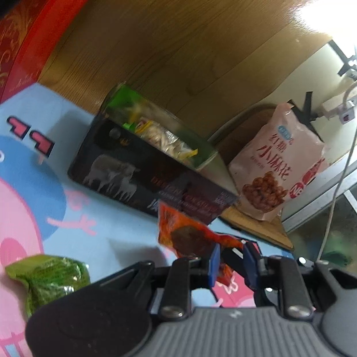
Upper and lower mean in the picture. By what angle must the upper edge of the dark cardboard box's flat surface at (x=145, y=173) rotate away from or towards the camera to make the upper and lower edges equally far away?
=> turn it 37 degrees away from the camera
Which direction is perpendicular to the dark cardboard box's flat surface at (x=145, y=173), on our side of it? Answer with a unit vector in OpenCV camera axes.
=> [0.13, 0.62, -0.77]
